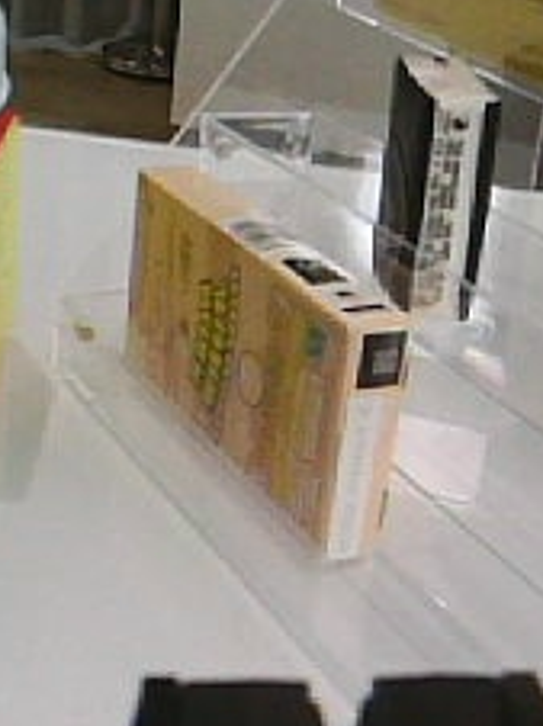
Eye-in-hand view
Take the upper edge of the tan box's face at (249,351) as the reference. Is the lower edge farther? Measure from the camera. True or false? True.
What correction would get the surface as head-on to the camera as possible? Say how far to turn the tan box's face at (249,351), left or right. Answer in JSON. {"turn": "right", "degrees": 62}
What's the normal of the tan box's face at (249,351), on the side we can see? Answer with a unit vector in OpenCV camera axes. x=-0.87, y=0.13, z=-0.47
